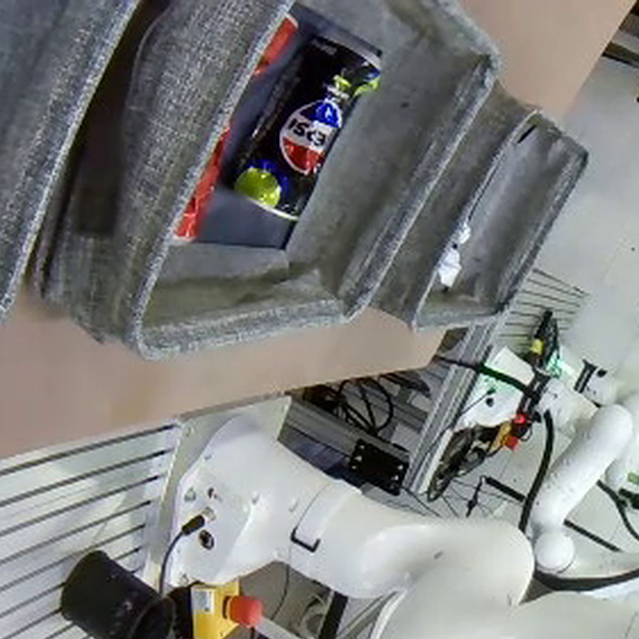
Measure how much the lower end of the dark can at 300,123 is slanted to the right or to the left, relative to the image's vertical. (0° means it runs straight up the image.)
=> 30 degrees to the left
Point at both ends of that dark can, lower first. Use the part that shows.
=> 256,204 and 347,45
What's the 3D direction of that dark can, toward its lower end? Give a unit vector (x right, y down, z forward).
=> (-0.43, 0.89, 0.14)
